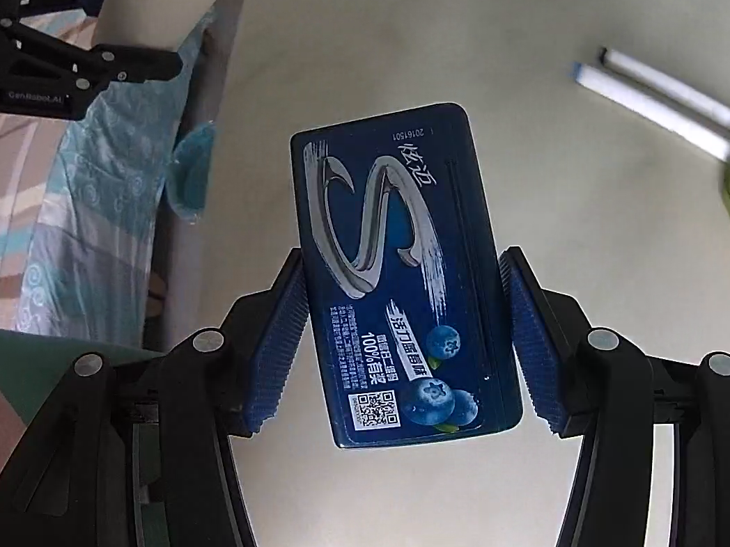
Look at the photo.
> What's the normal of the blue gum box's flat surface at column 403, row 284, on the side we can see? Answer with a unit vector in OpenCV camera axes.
(-0.23, -0.09, -0.97)
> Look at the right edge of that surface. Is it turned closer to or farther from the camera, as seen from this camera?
closer to the camera
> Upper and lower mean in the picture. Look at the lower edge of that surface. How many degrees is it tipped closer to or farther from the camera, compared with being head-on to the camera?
closer to the camera by 4°
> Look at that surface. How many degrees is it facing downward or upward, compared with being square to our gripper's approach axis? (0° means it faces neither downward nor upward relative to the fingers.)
upward by 36°
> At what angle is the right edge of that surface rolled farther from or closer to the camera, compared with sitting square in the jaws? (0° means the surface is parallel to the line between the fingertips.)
closer to the camera by 8°
